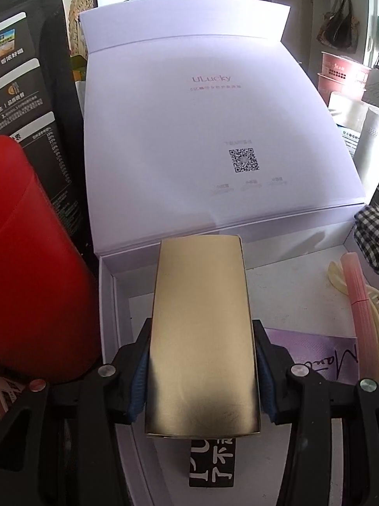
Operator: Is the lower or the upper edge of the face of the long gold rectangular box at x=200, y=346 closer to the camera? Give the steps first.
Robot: Normal (right, down, forward): (-0.06, -0.62, -0.78)
Result: Lower.
